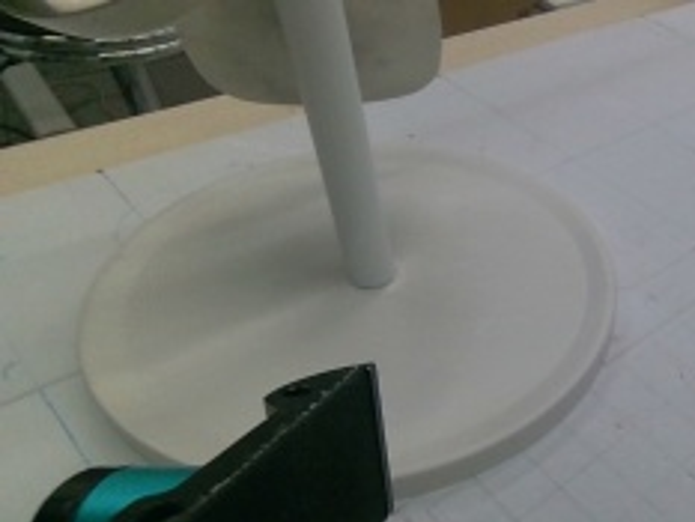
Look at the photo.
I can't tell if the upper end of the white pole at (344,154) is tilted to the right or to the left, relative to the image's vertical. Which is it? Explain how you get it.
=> Ends: upper (311,0); lower (373,288)
Result: to the left
